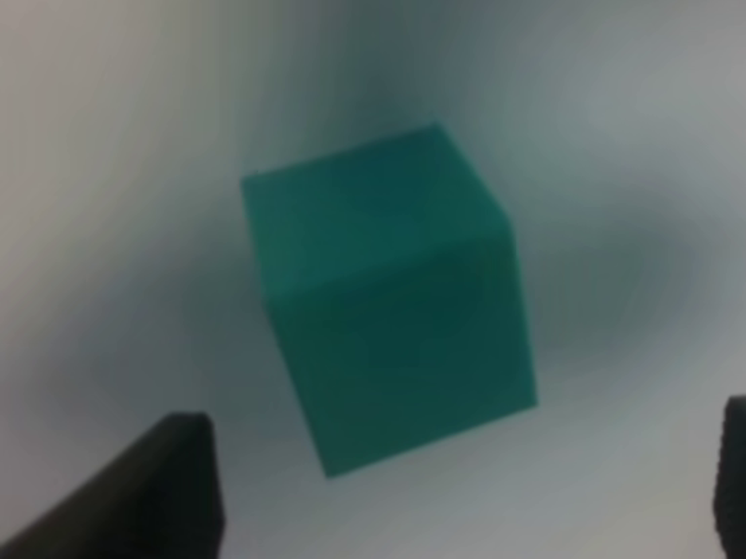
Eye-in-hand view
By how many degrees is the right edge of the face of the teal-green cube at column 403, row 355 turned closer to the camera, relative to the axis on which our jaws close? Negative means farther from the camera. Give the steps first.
Normal (right, down, forward): x=0.26, y=0.50, z=-0.83
Line between the fingertips: x=1.00, y=0.01, z=-0.04
Result: -17
